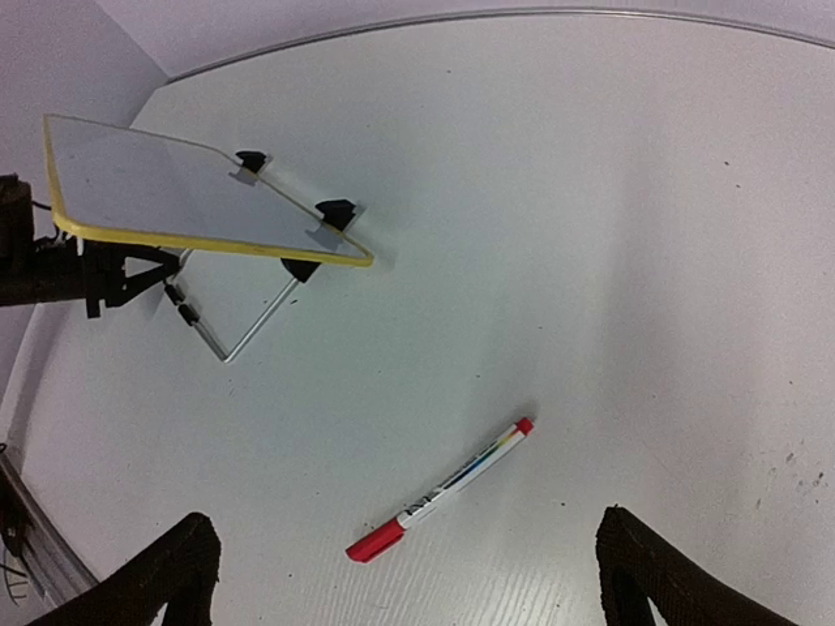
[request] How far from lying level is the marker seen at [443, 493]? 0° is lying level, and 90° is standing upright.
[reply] 1 degree
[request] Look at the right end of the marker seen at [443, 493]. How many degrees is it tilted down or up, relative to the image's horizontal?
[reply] up by 38 degrees
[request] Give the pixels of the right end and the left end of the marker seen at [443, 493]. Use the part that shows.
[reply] [530, 420] and [351, 560]
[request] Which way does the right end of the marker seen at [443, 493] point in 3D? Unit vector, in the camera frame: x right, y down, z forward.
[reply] (0.75, -0.66, -0.03)
